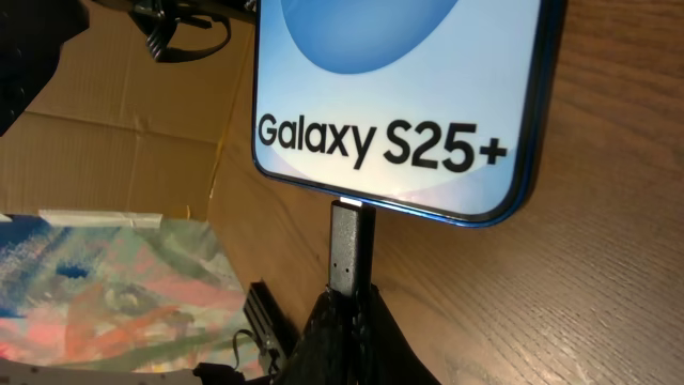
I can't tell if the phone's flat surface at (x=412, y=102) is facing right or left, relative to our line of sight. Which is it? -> left
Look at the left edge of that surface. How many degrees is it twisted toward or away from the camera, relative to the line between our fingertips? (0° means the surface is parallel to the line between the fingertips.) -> away by 34 deg
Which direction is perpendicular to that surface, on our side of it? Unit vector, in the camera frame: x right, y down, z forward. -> (-0.55, 0.04, -0.83)
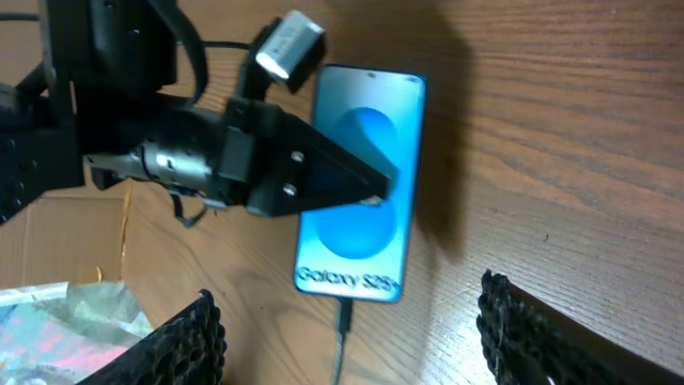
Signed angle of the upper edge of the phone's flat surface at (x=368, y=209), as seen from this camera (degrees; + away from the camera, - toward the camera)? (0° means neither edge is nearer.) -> -3
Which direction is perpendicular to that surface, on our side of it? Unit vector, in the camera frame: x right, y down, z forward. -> (-0.08, 0.00, -1.00)
